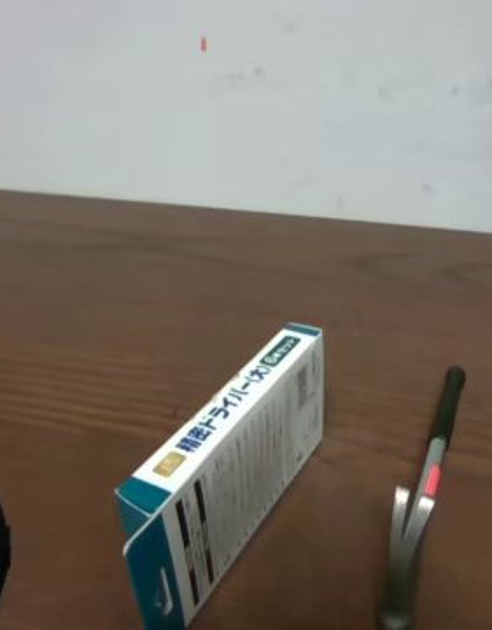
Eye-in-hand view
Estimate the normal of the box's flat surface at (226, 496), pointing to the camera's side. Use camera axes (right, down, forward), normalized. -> [0.84, 0.22, -0.49]
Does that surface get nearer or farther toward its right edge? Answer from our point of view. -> Farther
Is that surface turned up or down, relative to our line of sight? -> Down
